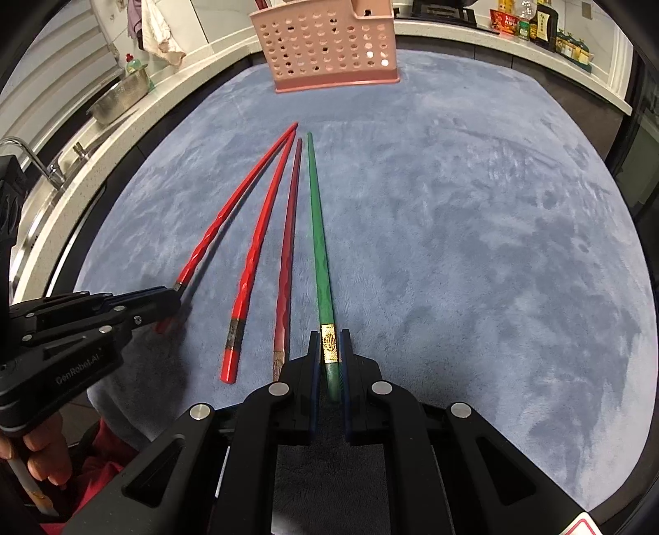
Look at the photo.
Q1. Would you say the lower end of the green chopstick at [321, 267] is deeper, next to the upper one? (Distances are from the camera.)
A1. no

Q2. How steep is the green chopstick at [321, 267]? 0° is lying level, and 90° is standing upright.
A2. 2°

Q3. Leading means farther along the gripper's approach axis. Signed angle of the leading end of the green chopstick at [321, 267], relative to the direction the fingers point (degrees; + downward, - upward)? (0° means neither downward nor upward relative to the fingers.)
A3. -46

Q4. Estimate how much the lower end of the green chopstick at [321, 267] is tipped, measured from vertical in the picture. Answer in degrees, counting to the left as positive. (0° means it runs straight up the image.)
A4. -5

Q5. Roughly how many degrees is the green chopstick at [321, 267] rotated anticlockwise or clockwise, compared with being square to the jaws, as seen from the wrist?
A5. 8° anticlockwise

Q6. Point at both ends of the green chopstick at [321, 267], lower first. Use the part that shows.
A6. [335, 402] and [309, 132]

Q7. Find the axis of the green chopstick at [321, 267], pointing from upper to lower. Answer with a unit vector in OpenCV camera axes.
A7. (0.10, 0.85, -0.52)

